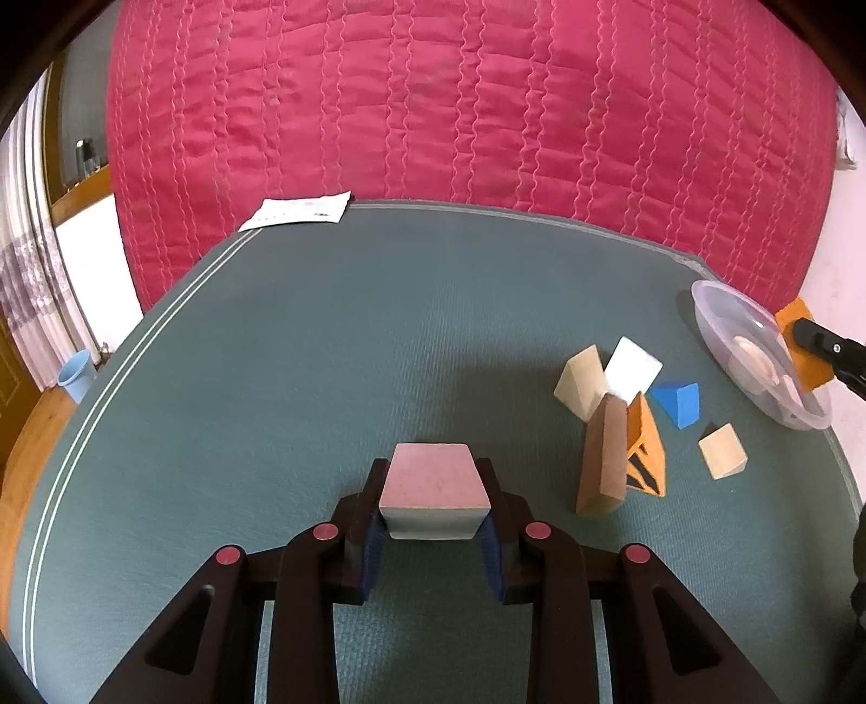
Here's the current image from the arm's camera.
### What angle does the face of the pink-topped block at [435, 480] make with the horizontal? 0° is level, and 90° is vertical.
30 degrees.

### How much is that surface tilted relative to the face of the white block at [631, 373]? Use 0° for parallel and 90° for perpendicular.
75 degrees.

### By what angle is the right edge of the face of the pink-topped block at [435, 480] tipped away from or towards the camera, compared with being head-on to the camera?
0 degrees.

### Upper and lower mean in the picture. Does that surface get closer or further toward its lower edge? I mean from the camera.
Closer.

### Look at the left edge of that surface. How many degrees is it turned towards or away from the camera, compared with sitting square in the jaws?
0 degrees.

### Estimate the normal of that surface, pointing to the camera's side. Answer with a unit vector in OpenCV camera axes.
(0.00, -0.98, -0.20)

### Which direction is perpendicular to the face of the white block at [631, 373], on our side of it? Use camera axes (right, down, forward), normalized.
(-0.79, 0.37, -0.49)

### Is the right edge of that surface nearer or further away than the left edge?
Nearer.

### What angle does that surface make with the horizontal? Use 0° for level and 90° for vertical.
90 degrees.

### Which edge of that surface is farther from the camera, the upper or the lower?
The lower edge.

